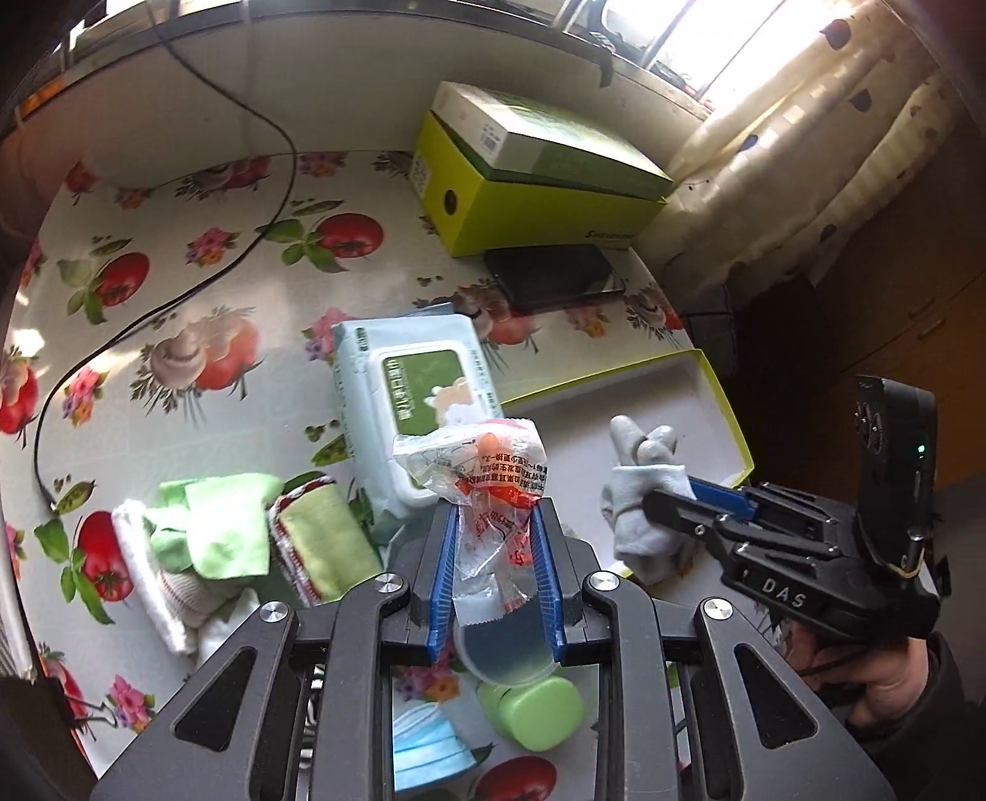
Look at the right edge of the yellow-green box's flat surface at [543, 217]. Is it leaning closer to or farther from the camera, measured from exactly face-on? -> farther
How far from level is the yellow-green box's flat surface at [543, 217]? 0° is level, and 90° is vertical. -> 90 deg
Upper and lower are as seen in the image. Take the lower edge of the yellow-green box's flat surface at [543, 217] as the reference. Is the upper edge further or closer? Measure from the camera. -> closer
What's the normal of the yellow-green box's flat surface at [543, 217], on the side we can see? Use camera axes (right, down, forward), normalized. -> (0.40, 0.88, -0.24)
